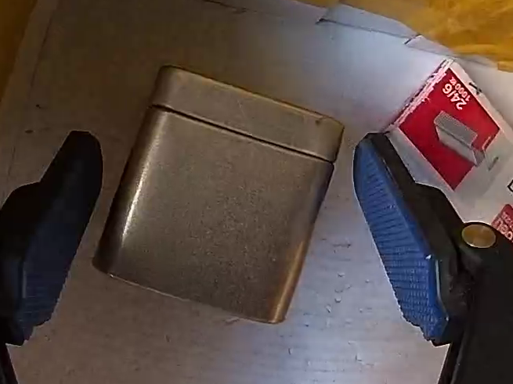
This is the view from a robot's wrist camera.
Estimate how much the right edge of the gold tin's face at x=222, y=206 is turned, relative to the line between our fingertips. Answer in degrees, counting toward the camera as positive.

-5

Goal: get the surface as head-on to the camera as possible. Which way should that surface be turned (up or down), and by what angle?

Turn it up by 6 degrees.

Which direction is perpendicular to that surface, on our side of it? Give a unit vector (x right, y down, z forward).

[0.16, 0.07, -0.98]

